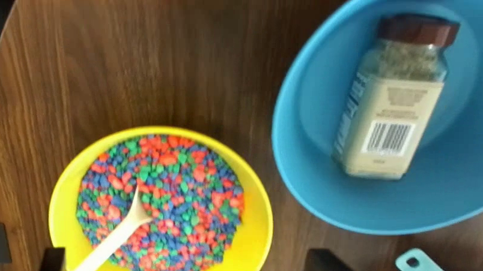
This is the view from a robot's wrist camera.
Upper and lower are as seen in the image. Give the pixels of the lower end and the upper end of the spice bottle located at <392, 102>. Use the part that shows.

<364, 178> and <424, 15>

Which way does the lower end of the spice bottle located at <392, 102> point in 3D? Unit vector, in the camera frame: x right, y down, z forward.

(-0.17, 0.95, 0.27)

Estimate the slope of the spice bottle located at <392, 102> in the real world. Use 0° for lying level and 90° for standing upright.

5°.

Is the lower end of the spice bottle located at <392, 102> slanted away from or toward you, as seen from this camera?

Away.

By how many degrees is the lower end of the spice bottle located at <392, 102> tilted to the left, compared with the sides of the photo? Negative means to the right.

20

